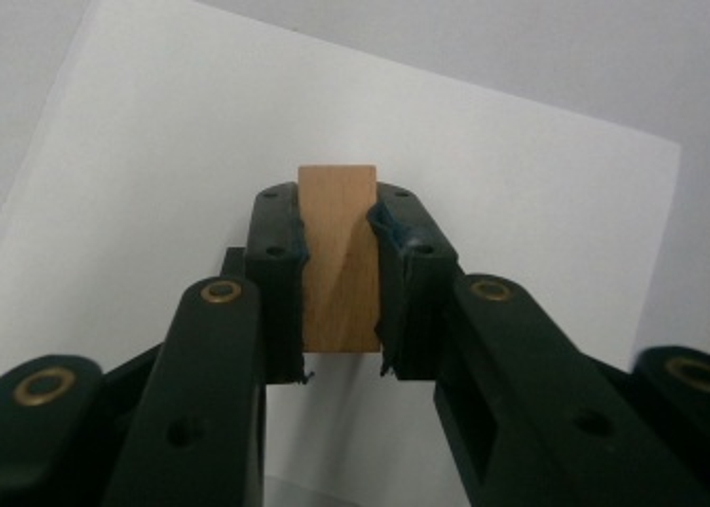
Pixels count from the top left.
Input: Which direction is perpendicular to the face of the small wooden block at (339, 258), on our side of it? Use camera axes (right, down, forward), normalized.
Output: (0.07, -0.02, -1.00)
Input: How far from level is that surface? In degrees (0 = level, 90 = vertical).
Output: 6°
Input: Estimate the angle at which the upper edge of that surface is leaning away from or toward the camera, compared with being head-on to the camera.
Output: 0°
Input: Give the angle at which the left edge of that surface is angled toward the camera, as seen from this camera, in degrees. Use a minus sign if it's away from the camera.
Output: 2
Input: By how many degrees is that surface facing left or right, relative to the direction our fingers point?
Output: 2° left
